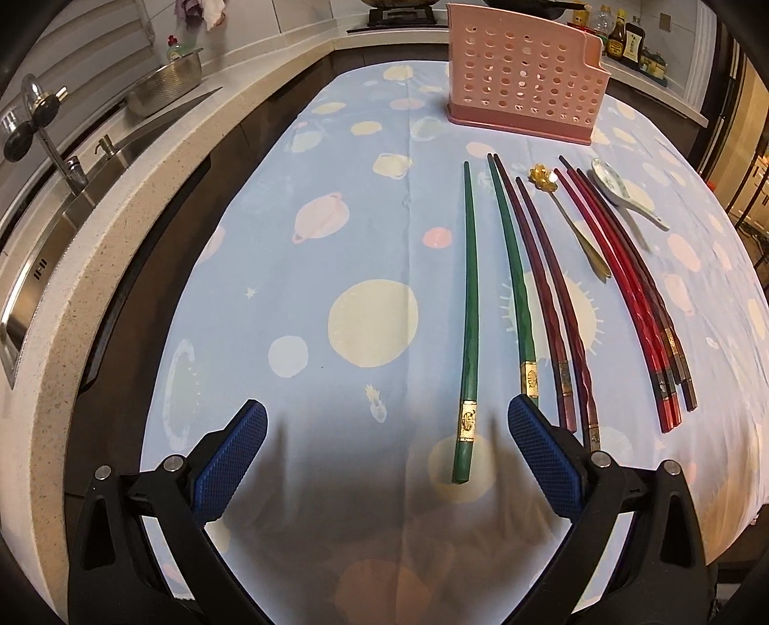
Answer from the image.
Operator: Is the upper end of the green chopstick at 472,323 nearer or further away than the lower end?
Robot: Further away
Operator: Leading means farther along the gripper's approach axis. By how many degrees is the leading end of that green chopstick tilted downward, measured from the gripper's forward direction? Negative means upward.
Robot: -46
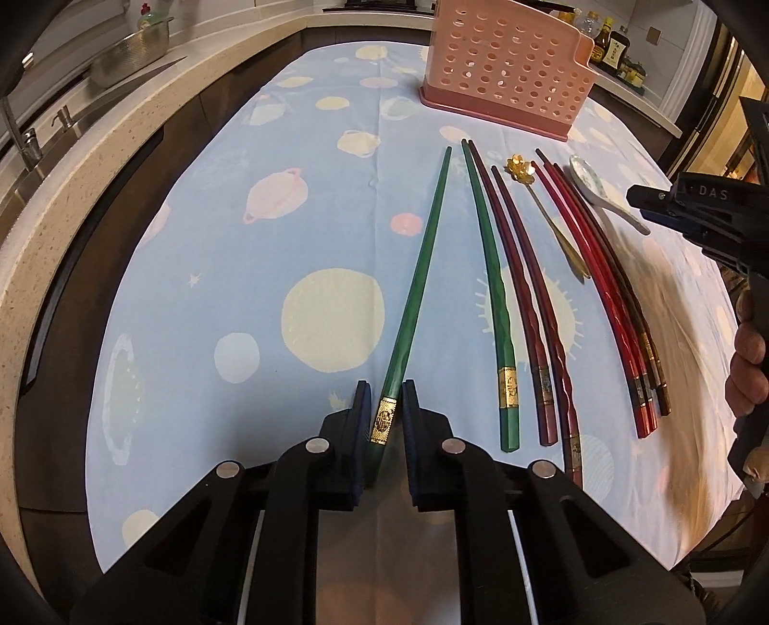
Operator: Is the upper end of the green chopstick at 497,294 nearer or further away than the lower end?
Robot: Further away
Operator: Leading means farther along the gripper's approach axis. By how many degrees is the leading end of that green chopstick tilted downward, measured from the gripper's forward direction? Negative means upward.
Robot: -48
